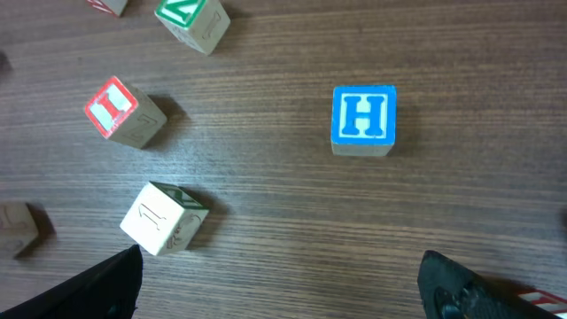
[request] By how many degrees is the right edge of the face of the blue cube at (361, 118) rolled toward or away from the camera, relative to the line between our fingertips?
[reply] Toward the camera by 12 deg.
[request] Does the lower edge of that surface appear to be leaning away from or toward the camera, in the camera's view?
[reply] Toward the camera.
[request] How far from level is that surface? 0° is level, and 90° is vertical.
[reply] 1 deg.
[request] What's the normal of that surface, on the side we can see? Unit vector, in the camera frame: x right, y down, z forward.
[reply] x=-0.20, y=-0.17, z=-0.97
